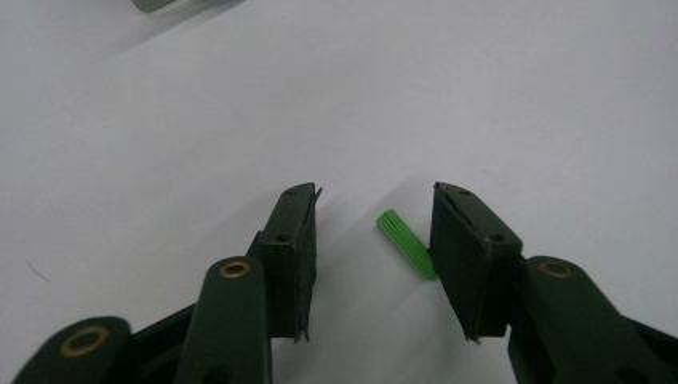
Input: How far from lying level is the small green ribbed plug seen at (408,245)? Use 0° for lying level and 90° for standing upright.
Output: 3°.
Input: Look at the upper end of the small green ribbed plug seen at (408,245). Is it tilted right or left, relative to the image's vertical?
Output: Left.
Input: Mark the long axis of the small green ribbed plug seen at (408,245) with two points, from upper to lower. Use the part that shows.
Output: (383,213) and (435,279)
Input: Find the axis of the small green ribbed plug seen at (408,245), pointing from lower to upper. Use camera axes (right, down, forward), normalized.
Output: x=-0.59, y=-0.77, z=0.26
